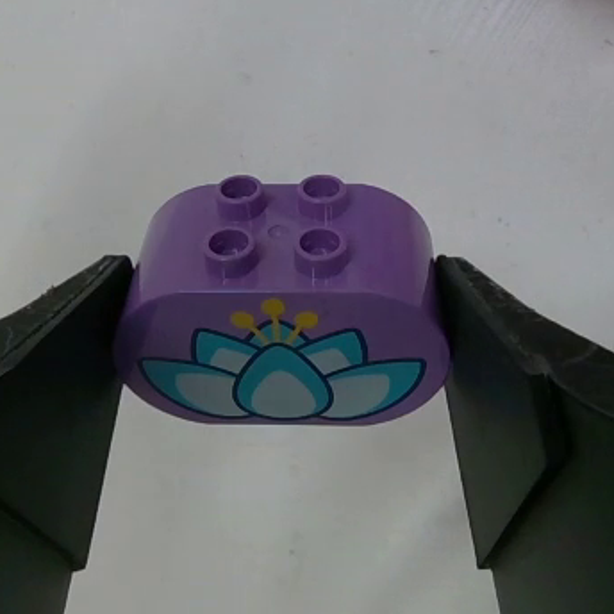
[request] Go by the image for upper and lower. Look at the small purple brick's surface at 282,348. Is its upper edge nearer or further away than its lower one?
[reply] Nearer.
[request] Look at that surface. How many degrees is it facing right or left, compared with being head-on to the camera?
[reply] Left by 5 deg.
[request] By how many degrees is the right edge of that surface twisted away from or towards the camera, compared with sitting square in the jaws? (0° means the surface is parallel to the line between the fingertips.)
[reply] Towards by 2 deg.
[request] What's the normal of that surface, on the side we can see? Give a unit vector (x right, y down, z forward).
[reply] x=-0.03, y=0.70, z=-0.71
